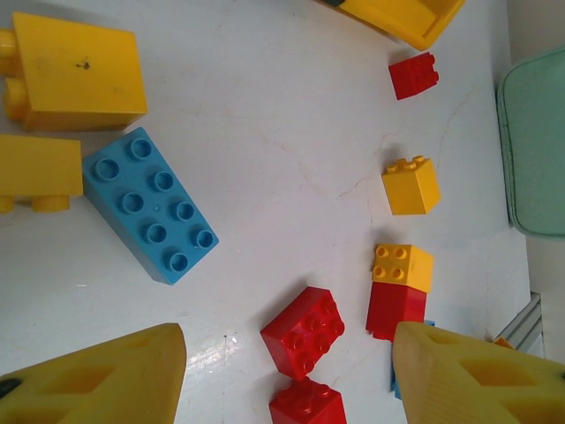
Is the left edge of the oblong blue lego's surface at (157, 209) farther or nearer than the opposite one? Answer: Nearer.
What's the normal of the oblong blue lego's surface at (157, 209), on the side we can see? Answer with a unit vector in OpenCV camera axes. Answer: (0.66, -0.03, -0.75)
